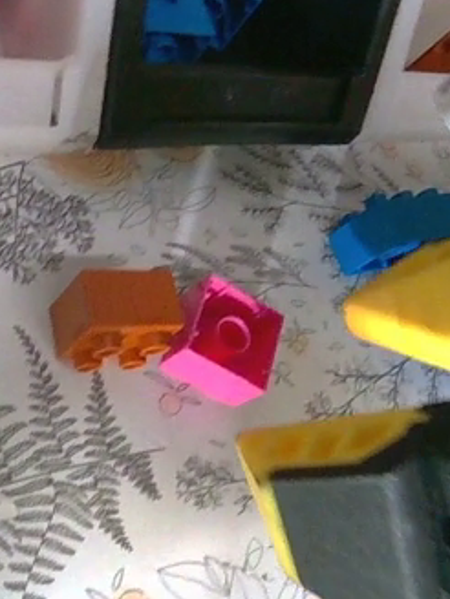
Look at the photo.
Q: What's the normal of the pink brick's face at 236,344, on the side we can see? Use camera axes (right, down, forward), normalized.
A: (0.50, -0.38, -0.78)
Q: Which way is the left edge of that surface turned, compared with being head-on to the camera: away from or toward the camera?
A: Toward the camera.
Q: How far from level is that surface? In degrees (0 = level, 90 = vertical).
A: 2 deg.
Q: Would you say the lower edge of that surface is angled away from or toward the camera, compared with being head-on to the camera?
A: Toward the camera.
